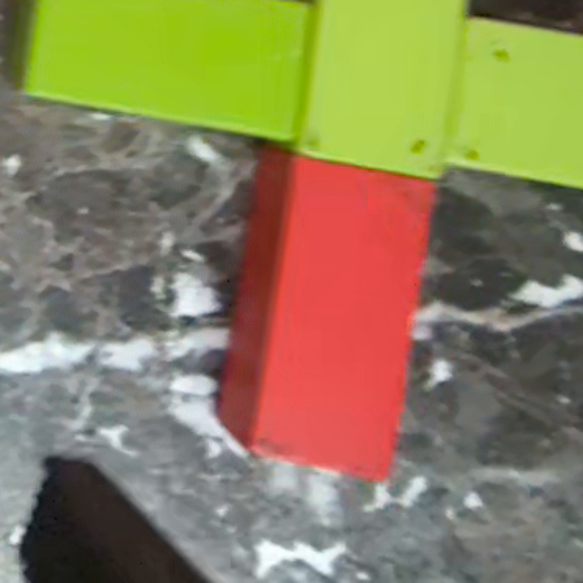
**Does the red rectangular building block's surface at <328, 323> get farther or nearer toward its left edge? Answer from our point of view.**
nearer

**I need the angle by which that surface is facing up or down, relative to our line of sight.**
down by 17°

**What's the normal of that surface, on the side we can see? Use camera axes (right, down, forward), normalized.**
(0.47, 0.23, -0.85)

